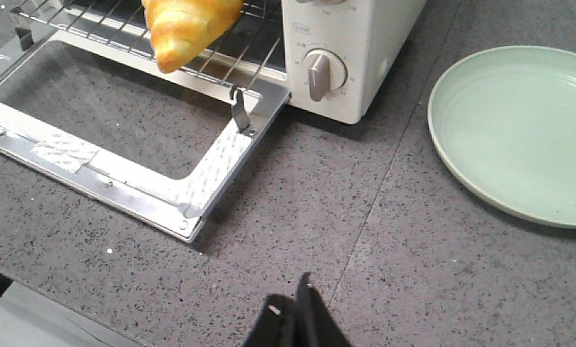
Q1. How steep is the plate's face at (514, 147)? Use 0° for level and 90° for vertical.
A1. 0°

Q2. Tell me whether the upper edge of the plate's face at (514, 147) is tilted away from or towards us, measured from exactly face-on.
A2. away

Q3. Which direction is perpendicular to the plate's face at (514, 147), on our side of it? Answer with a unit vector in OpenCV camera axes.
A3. [-0.04, -0.60, -0.80]

